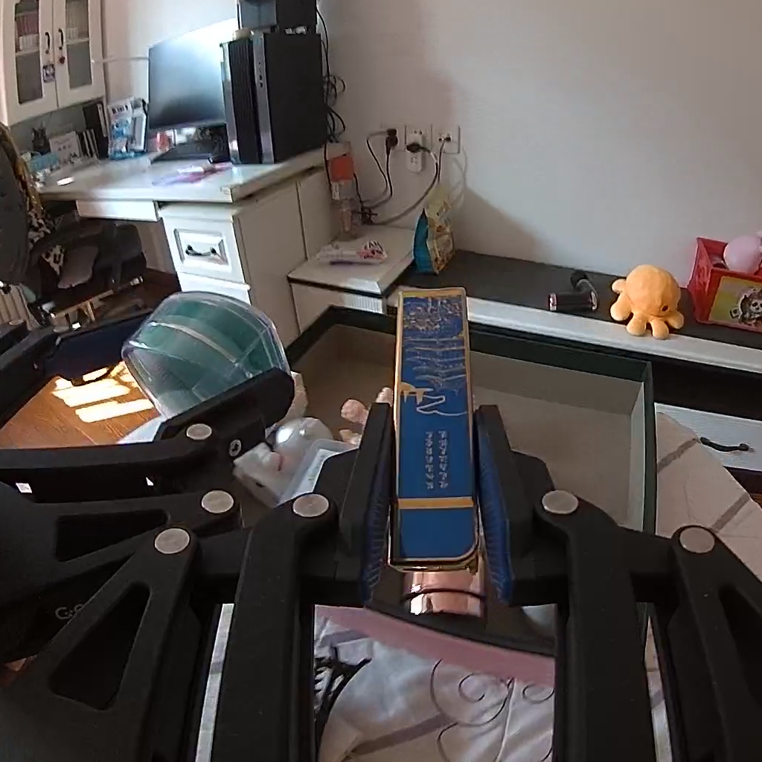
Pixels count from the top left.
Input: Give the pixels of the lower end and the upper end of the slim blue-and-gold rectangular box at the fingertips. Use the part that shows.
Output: 436,568 and 432,288
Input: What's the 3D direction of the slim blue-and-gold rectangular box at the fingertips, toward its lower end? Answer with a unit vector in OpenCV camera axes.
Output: x=-0.06, y=0.82, z=-0.57
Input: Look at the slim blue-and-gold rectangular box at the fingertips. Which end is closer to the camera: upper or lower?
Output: Lower
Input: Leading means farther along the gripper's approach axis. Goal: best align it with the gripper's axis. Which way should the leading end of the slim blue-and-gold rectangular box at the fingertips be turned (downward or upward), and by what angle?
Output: Turn it 31 degrees down
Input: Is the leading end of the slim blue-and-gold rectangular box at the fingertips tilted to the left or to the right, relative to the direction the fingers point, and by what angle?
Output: 1 degree left
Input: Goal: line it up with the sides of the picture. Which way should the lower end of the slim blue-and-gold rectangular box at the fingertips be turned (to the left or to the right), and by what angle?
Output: Turn it 1 degree left
